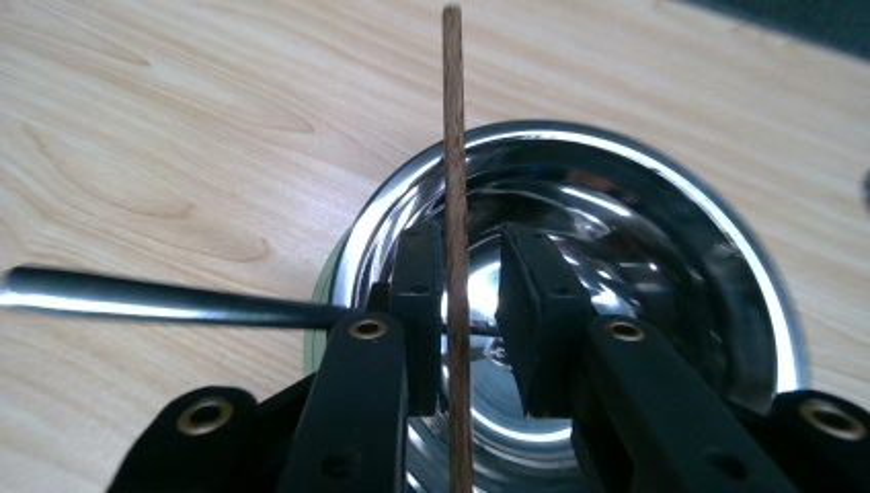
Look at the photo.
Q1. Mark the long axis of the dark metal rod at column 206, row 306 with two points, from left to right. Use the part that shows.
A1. column 0, row 287 and column 356, row 320

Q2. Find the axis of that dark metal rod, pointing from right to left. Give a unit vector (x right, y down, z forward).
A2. [-0.83, -0.17, -0.53]

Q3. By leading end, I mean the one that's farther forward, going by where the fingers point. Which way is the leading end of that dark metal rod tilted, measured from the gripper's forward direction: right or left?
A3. Right.

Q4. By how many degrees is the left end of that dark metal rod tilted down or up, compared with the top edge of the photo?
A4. Up by 5°.

